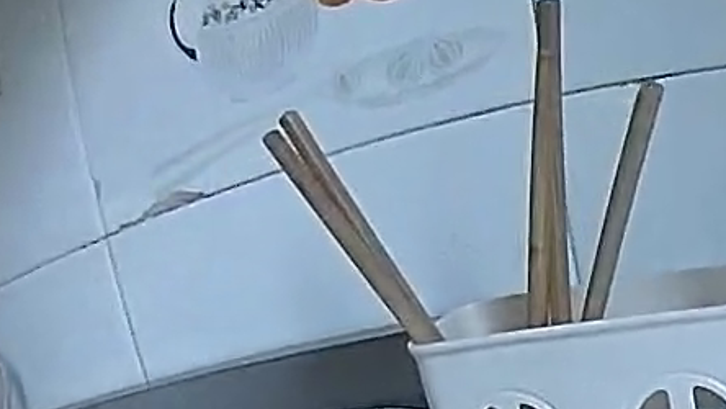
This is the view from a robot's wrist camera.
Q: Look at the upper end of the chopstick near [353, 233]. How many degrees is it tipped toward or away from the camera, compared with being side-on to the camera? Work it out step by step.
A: Ends: upper [275, 122]; lower [433, 345]
Axis, lower to upper (right, down, forward): [-0.58, -0.81, 0.10]
Result: Away by 5 deg
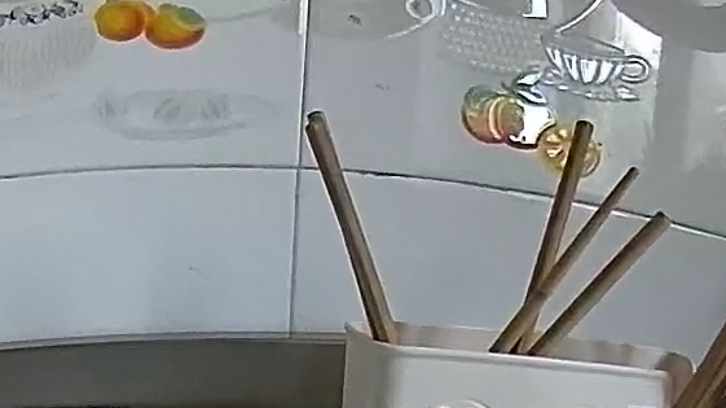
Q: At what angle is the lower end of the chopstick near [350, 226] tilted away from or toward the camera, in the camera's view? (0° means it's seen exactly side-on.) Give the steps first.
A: Ends: lower [387, 343]; upper [310, 112]
Axis, upper to lower (right, down, forward): [0.29, 0.96, 0.06]
Result: Away by 5 deg
